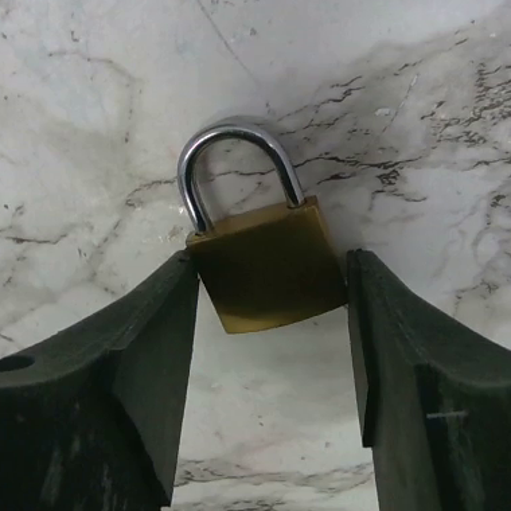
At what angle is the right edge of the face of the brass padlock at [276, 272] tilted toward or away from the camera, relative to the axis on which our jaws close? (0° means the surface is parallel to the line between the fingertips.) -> 1° toward the camera
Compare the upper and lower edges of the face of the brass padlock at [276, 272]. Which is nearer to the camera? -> The upper edge
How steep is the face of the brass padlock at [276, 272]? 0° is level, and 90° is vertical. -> 2°
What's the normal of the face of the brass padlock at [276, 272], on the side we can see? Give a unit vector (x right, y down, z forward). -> (-0.09, 0.50, -0.86)
